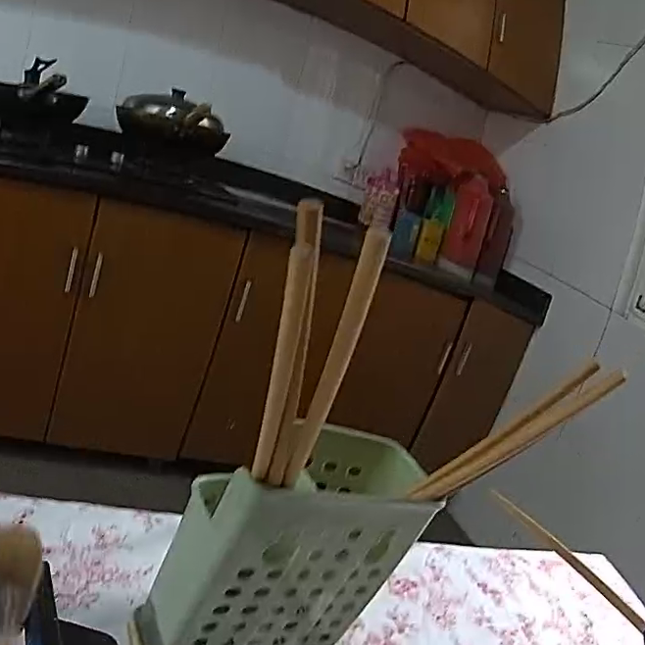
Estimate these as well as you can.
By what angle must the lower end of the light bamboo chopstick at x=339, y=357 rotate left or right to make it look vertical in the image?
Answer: Turn it right by 20 deg
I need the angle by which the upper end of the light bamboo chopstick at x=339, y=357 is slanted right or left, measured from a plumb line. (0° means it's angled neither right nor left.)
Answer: Left by 2 deg
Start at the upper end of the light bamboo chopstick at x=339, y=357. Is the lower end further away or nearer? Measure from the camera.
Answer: Further away
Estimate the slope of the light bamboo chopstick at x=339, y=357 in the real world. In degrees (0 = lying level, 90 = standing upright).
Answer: 64 deg
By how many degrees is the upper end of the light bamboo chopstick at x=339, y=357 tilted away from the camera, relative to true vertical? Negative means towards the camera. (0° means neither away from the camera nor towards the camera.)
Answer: -26
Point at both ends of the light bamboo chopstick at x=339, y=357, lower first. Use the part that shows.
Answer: x=286, y=486 and x=382, y=225
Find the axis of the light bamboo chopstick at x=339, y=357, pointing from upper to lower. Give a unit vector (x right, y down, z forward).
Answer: (-0.26, 0.75, 0.61)
